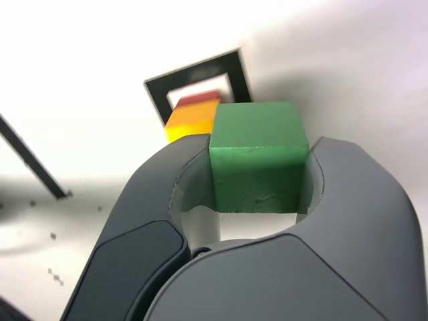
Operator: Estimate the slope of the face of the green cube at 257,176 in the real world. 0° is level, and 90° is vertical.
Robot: 5°
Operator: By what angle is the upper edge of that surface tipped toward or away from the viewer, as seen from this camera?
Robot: 34° toward the viewer
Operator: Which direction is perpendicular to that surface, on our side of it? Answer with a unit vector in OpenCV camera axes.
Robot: x=-0.14, y=0.51, z=-0.85
